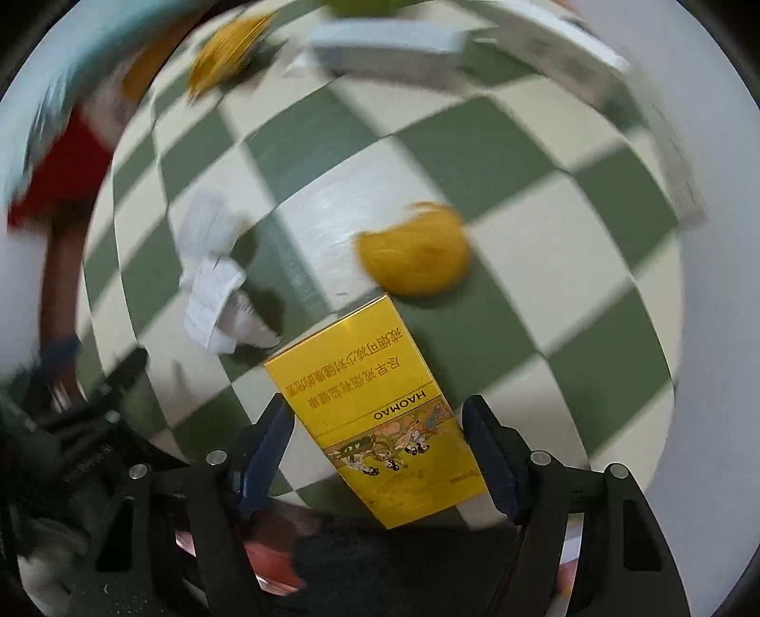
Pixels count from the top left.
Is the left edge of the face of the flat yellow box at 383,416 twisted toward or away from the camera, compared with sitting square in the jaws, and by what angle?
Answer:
0 deg
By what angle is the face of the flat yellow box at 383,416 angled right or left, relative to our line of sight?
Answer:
right by 2 deg
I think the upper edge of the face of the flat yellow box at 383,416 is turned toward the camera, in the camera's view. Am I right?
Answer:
yes
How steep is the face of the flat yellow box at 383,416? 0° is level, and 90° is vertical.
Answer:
14 deg
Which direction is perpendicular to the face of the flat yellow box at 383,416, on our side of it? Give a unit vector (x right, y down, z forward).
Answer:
(0.01, 0.10, -0.99)
